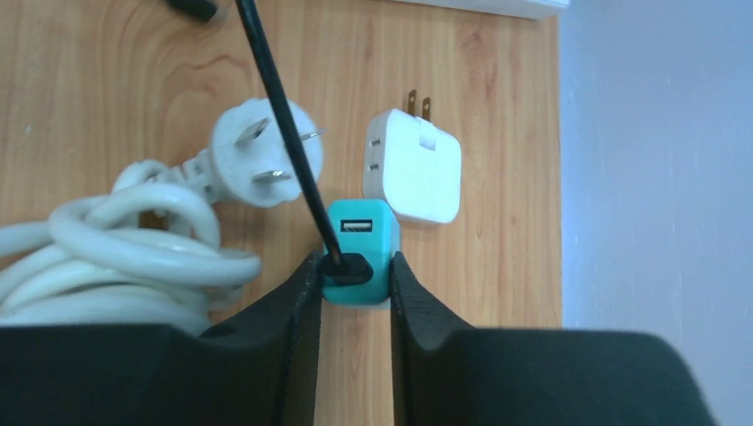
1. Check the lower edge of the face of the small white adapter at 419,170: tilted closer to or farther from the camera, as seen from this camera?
Closer to the camera
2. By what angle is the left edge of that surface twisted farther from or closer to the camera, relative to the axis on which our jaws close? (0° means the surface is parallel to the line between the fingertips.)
Closer to the camera by 43°
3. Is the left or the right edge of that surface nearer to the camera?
The left edge
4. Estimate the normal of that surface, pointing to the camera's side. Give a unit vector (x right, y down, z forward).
(0.69, -0.09, -0.72)
